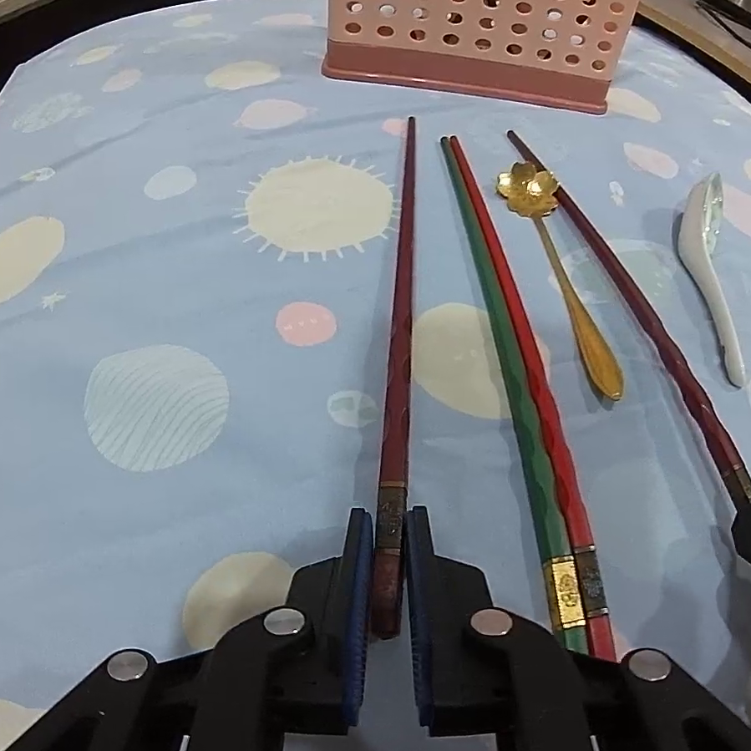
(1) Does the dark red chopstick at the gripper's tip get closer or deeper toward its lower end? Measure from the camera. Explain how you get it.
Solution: Ends: lower [383, 638]; upper [412, 117]
Axis, upper to lower (right, down, forward): x=-0.07, y=0.82, z=-0.57
Result: closer
